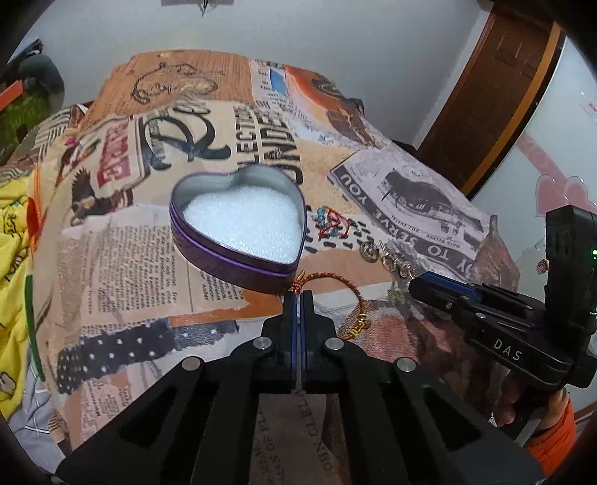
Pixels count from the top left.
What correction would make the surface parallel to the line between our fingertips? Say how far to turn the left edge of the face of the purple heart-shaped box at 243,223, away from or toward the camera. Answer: Turn it 13° away from the camera.
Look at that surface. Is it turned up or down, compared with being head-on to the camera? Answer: Up.
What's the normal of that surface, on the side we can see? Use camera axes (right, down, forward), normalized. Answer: (0.24, -0.61, -0.76)
